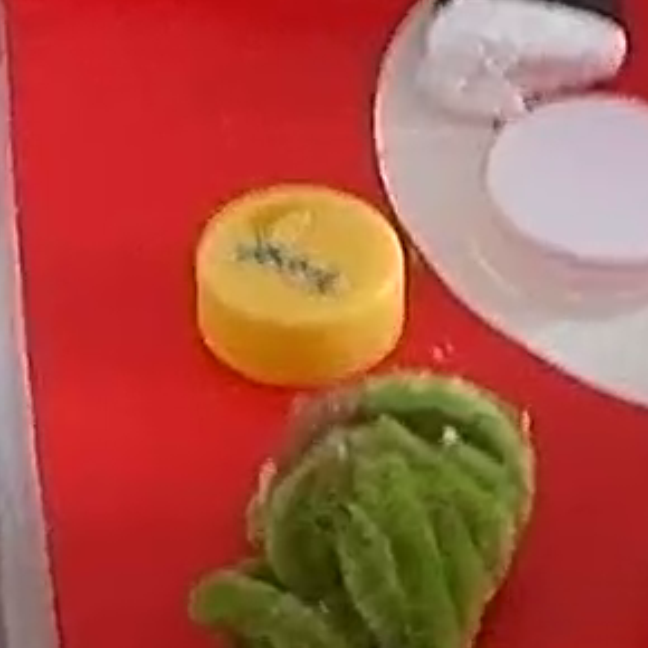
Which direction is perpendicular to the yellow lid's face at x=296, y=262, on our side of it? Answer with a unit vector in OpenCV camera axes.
x=0.00, y=-0.67, z=-0.74

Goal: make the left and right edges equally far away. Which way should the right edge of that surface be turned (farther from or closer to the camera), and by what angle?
Turn it farther from the camera by 1 degree

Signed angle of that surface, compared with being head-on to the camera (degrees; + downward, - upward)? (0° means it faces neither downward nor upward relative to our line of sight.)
-44

